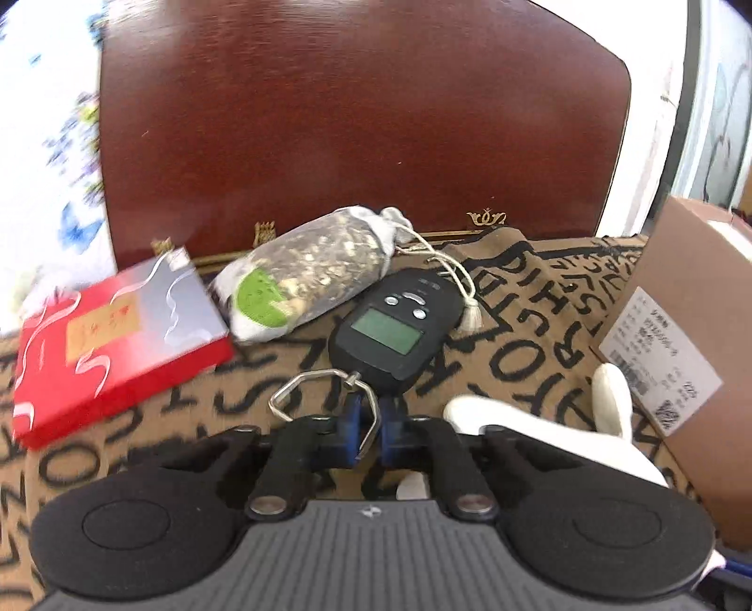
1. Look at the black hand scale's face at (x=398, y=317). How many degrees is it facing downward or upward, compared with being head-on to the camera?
Up by 43°.
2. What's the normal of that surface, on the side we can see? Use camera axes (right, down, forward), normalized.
x=0.17, y=-0.68, z=-0.71
